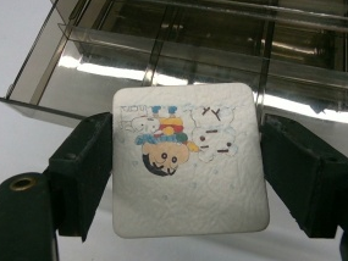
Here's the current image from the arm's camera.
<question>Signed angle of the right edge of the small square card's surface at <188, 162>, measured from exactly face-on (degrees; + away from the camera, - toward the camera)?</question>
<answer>4</answer>
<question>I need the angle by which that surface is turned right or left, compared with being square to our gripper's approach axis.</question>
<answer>2 degrees left</answer>
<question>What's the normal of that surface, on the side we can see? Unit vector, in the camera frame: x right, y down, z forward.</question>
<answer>[0.01, -0.19, -0.98]</answer>
